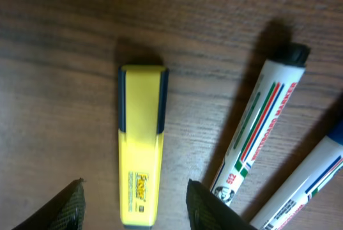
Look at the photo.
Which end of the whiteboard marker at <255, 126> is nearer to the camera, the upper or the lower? Upper.
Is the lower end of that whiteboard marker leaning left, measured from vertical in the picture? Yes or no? Yes.
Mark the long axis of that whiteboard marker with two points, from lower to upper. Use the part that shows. <220, 200> and <293, 43>
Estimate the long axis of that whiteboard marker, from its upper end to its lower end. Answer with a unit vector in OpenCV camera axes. [-0.21, 0.88, 0.43]
